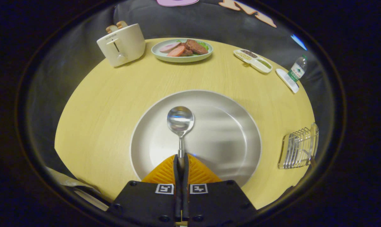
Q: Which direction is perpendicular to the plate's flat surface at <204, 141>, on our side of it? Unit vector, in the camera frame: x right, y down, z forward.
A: x=0.03, y=-0.40, z=-0.92
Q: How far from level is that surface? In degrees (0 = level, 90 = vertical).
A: 1°
